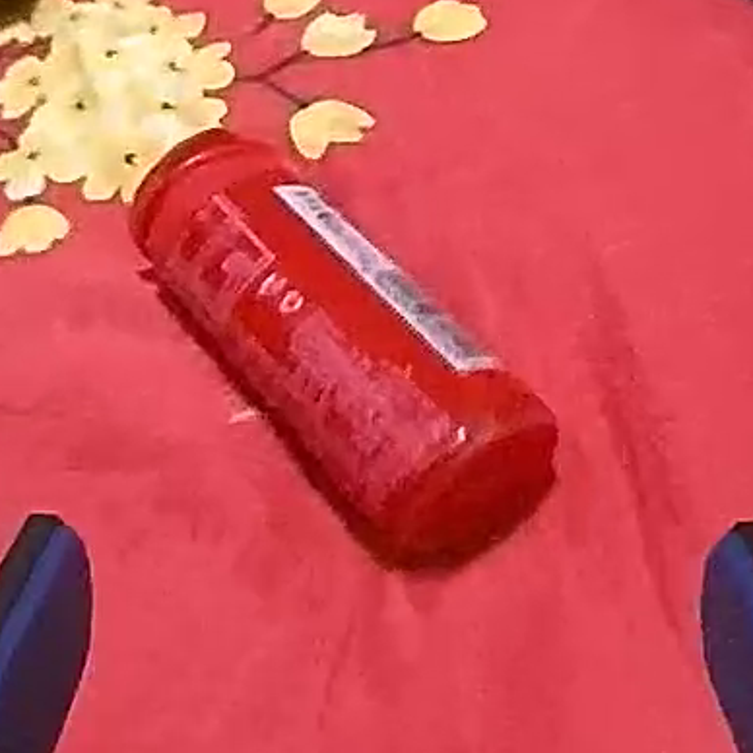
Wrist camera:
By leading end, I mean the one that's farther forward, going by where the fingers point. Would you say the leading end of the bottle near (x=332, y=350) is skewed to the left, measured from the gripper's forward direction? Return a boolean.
True
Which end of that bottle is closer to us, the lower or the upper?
Lower
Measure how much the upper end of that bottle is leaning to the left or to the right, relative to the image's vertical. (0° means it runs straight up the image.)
Left by 40°
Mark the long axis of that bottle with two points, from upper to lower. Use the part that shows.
(x=170, y=153) and (x=497, y=543)
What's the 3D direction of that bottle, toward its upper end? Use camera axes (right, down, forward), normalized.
(-0.56, -0.65, 0.51)
